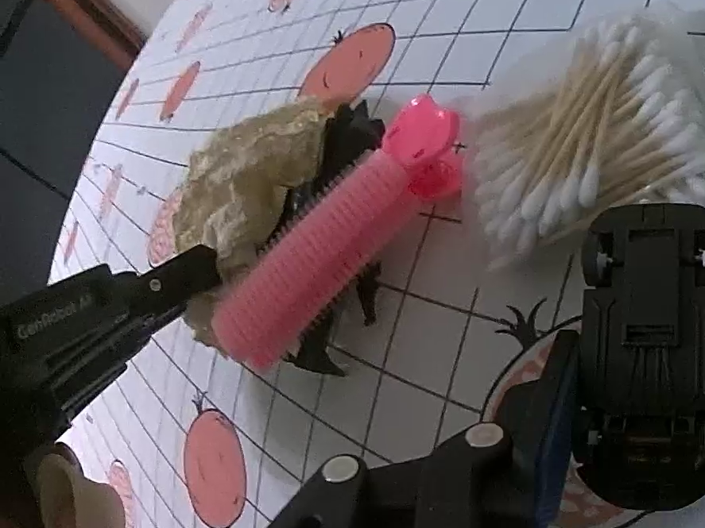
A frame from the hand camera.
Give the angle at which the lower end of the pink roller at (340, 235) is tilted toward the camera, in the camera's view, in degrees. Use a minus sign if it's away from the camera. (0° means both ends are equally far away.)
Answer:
-3
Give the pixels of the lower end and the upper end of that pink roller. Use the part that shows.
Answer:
(229, 358) and (464, 122)
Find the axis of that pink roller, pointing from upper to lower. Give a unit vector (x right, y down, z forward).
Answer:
x=-0.72, y=0.69, z=0.07
